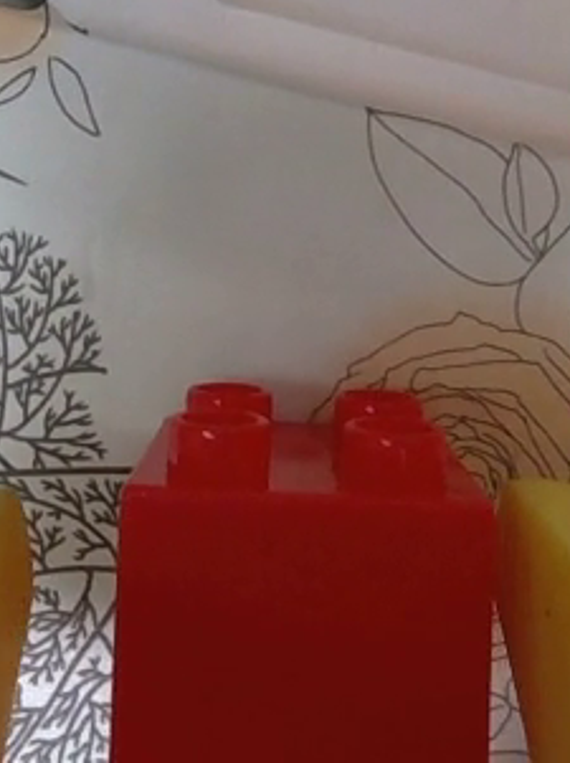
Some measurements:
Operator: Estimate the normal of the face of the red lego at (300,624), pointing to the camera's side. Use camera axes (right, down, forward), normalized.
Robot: (0.03, 0.17, -0.99)
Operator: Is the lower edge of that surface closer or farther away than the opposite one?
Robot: Farther away.
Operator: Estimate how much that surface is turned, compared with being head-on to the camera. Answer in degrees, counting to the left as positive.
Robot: -2
